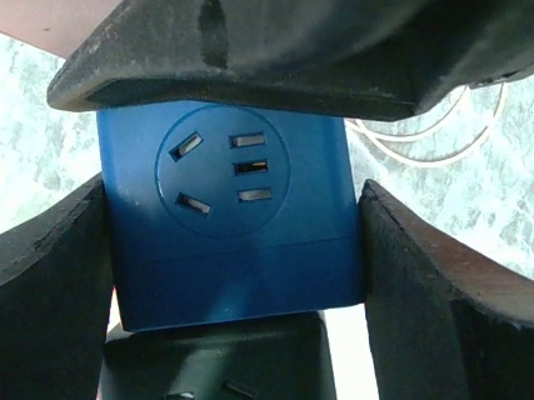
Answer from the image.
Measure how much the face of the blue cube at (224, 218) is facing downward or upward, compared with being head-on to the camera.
7° down
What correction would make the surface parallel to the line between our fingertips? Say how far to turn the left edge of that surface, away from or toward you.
0°
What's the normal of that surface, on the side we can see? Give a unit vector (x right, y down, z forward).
[-0.01, 0.09, -1.00]
